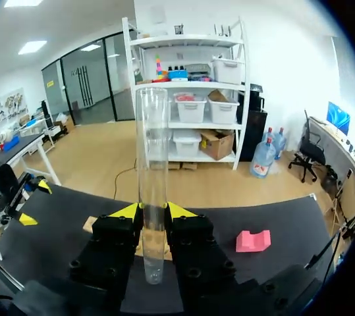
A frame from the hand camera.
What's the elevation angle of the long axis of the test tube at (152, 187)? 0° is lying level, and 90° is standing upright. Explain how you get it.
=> Ends: lower (155, 284); upper (152, 87)
Axis, upper to lower (right, down, forward): (0.01, 1.00, 0.02)
Up: (0.00, -0.83, -0.55)
Result: 57°
